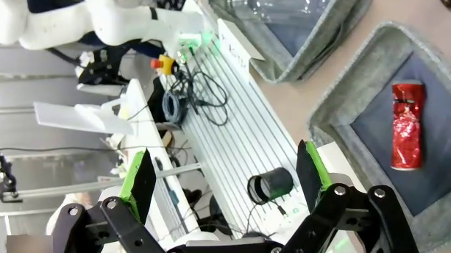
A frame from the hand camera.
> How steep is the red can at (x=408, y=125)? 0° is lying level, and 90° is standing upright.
4 deg.
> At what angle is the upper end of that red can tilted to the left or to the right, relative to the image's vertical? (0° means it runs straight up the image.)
To the right by 1 deg.
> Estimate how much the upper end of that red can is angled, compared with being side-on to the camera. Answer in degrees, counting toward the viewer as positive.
3
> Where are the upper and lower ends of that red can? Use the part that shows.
(x=407, y=80) and (x=405, y=170)
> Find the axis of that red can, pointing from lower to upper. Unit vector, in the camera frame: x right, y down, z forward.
[0.01, -1.00, -0.06]
